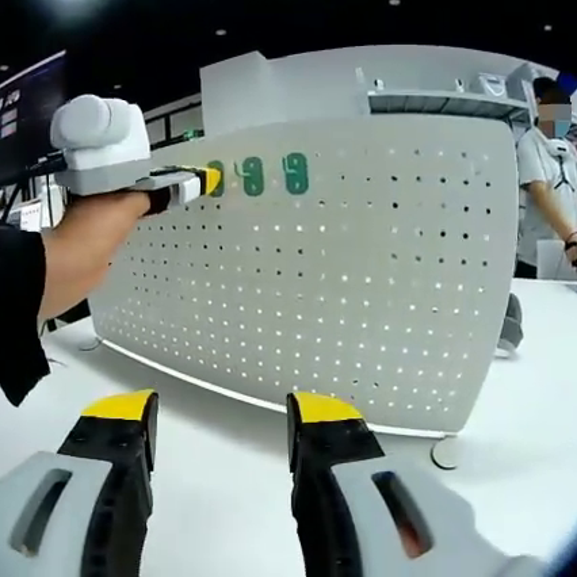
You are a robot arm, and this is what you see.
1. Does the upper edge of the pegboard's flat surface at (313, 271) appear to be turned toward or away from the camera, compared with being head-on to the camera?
Toward
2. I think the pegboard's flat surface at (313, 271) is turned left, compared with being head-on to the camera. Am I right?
Yes
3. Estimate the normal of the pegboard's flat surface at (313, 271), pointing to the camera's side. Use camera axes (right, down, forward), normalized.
[-0.34, 0.31, -0.89]
